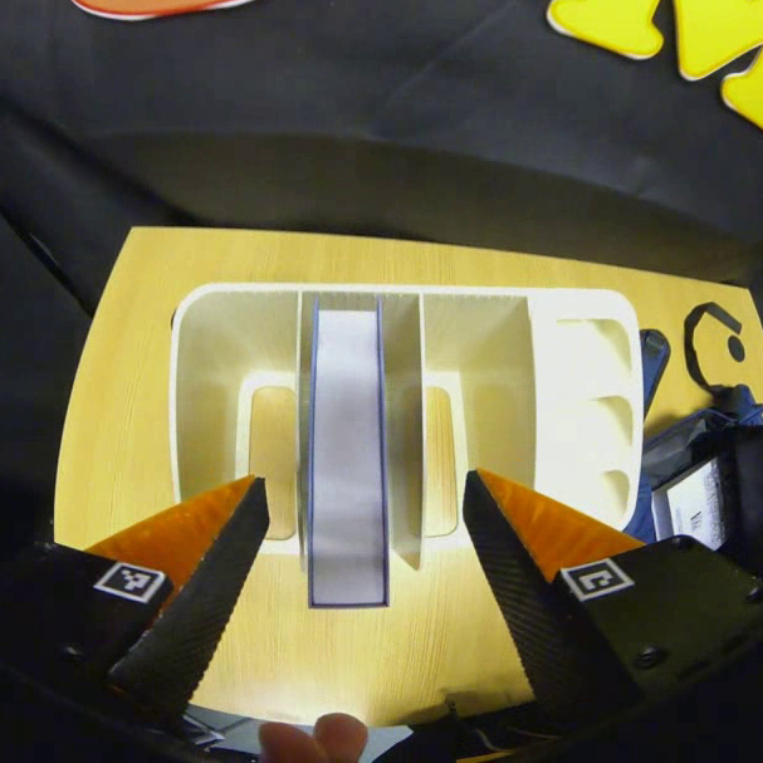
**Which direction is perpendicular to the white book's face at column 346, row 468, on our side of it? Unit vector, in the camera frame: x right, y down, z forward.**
(0.13, -0.24, -0.96)

